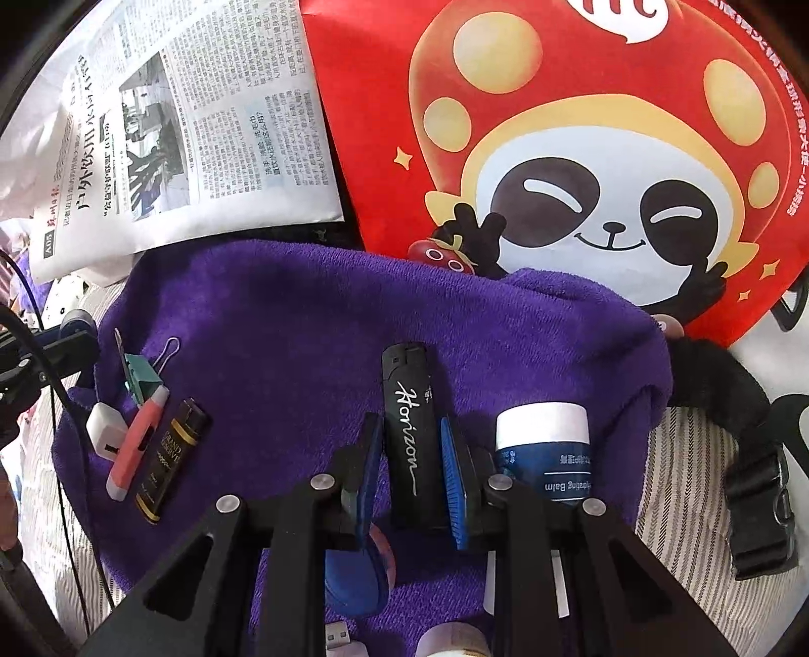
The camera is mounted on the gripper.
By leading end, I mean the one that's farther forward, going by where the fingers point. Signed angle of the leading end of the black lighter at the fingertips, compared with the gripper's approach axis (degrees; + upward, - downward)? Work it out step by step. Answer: Ends: upper column 404, row 343; lower column 422, row 530
Axis, lower to upper (right, down, forward): (-0.08, -0.84, 0.53)
Fingers: (0.02, -0.21, 0.98)
Result: 46
